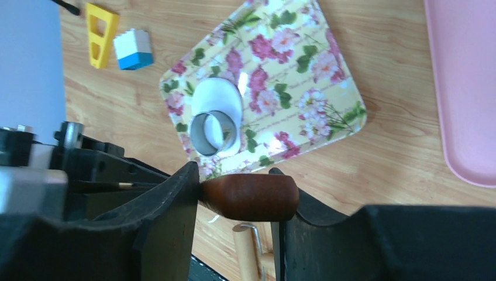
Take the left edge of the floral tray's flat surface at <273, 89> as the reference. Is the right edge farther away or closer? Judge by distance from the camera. Closer
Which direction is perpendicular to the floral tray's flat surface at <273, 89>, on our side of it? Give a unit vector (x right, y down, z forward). (-0.53, 0.19, -0.83)
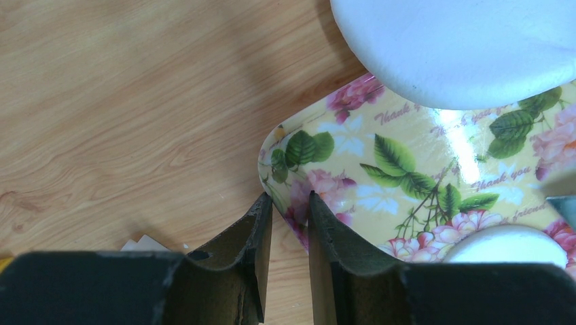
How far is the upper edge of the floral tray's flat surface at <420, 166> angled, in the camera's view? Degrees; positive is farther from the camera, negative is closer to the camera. -25
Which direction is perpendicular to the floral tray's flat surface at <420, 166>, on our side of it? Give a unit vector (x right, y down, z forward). (-0.10, 0.39, -0.92)
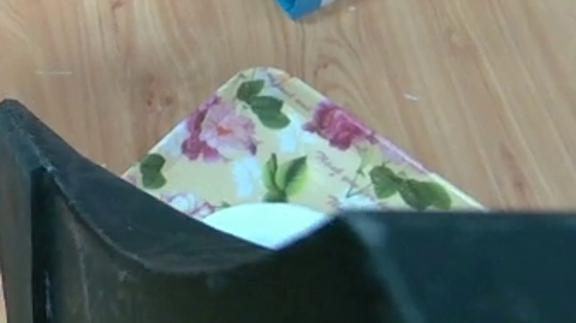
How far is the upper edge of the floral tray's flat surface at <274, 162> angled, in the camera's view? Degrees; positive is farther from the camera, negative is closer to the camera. 24
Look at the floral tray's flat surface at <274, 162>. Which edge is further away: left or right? The right edge
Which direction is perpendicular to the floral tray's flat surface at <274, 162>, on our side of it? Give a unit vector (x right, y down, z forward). (0.16, -0.41, -0.90)
